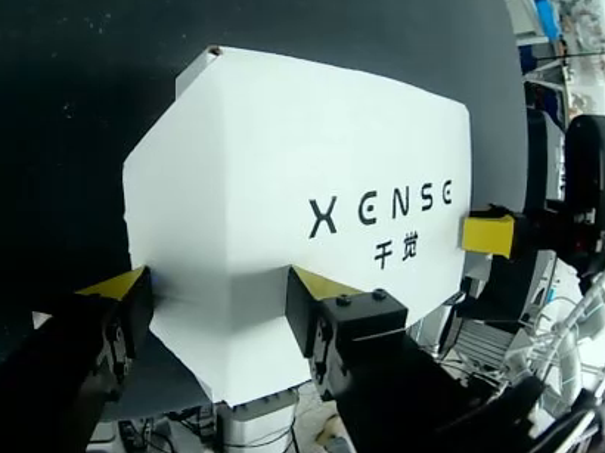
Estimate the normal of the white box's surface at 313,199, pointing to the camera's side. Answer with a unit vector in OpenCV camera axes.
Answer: x=0.60, y=0.20, z=-0.77
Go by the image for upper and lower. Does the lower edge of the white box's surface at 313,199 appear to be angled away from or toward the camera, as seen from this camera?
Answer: away
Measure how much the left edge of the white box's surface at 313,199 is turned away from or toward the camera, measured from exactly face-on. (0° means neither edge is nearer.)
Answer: toward by 39°
